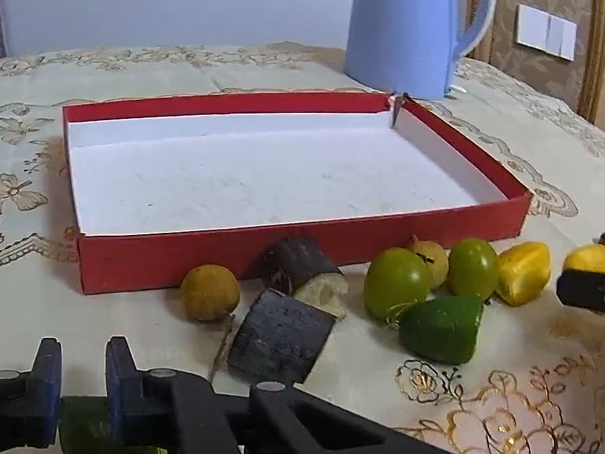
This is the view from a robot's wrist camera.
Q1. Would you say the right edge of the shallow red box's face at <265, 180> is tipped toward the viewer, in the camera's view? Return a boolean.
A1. false

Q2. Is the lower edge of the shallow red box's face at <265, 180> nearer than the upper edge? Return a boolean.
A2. true

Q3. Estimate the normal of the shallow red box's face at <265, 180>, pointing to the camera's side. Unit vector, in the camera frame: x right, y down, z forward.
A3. [0.19, -0.82, -0.53]

